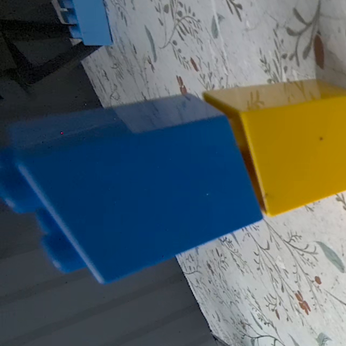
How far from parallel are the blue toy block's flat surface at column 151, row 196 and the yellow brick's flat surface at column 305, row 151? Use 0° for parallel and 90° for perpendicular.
4 deg
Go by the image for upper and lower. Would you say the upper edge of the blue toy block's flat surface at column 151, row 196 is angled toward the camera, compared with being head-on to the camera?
yes
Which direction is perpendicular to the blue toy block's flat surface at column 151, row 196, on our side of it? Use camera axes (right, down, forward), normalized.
x=0.17, y=0.24, z=-0.96
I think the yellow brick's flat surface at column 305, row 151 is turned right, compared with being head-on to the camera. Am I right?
yes
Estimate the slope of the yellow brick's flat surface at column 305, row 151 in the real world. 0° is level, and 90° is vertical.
88 deg
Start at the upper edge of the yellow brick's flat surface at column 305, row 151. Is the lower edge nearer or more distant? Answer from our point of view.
more distant
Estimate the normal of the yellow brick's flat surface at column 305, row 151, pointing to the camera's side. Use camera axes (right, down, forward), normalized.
x=0.20, y=0.30, z=-0.93
